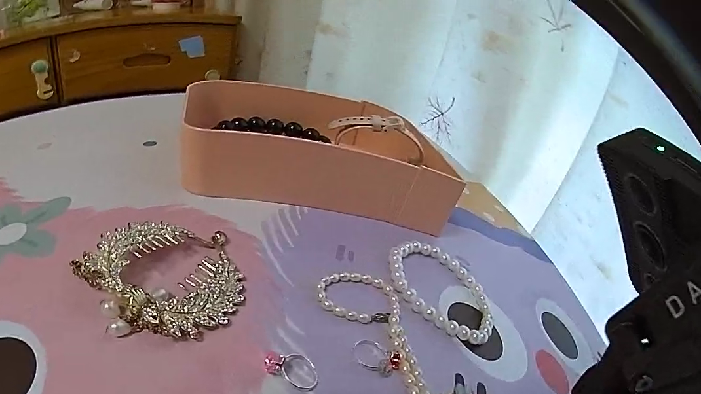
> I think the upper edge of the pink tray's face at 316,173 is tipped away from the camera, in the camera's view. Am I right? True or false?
false
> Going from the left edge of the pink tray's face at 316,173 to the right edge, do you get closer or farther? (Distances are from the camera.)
farther
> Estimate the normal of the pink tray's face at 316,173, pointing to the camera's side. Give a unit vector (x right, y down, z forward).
(0.20, 0.53, -0.82)
